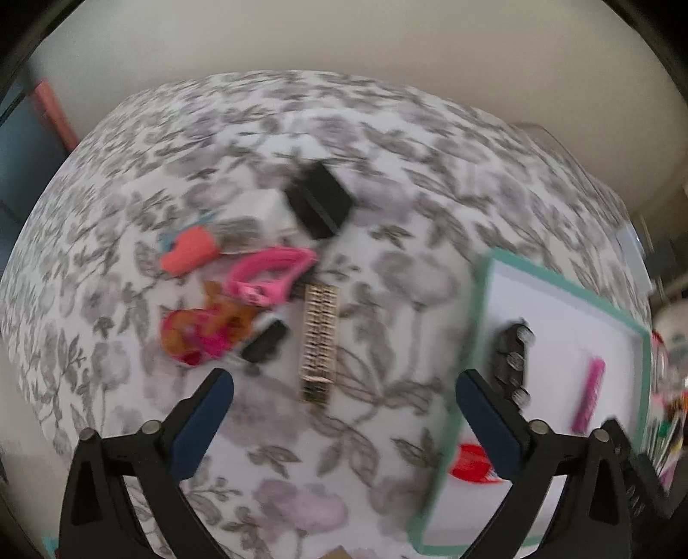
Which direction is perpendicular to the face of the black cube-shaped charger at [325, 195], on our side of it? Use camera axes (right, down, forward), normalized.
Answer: [0.72, -0.01, -0.69]
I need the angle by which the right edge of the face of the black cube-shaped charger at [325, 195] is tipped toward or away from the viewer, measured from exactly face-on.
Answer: 44 deg away from the viewer.
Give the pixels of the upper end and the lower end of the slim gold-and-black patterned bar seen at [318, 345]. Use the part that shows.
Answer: [320, 283] and [317, 406]
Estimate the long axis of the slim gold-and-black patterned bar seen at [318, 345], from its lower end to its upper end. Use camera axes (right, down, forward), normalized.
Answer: [0.00, -0.91, 0.40]
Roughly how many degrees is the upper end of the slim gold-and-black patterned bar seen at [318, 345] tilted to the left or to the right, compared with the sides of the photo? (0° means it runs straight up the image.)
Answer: 1 deg to the right.
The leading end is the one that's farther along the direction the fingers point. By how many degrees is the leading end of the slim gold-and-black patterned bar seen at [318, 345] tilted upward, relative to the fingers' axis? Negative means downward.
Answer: 54
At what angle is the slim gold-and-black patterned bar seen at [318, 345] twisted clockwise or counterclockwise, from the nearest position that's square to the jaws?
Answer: 0 deg.
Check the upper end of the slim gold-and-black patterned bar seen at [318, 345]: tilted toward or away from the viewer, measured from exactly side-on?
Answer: Away from the viewer.
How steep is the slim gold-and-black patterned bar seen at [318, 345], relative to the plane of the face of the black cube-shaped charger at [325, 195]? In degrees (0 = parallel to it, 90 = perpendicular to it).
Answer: 16 deg.
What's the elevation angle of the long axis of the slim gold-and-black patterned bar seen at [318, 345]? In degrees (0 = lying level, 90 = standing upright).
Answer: 0 deg.
